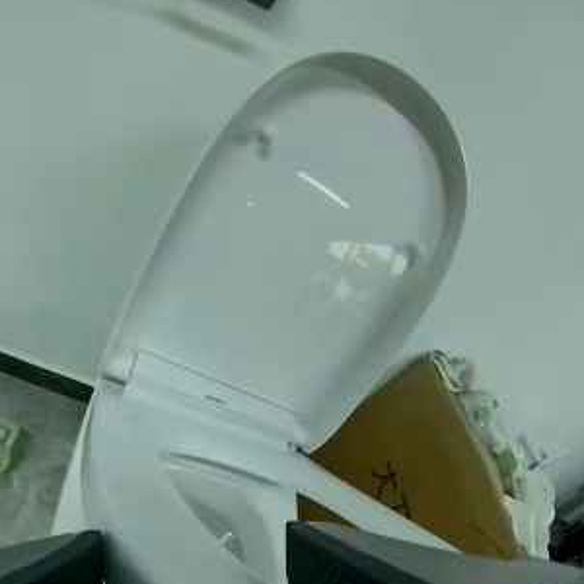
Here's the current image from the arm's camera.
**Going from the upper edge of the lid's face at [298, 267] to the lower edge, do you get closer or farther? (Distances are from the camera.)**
Farther.

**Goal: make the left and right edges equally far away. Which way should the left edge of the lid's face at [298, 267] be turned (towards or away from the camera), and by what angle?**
Turn it away from the camera by 19 deg.

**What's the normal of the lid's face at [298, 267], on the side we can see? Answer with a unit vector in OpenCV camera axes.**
x=0.29, y=0.31, z=-0.91

